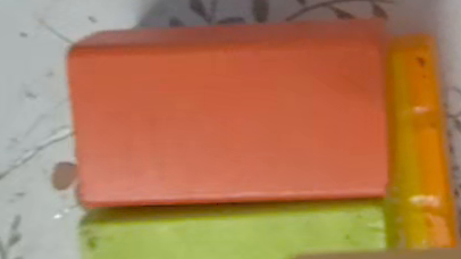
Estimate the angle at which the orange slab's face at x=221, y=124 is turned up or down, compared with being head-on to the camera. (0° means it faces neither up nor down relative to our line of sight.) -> Down by 19 deg
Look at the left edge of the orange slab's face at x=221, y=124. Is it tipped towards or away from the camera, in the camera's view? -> Away from the camera
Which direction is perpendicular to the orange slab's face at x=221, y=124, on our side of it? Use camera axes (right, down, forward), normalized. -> x=-0.27, y=0.32, z=-0.91
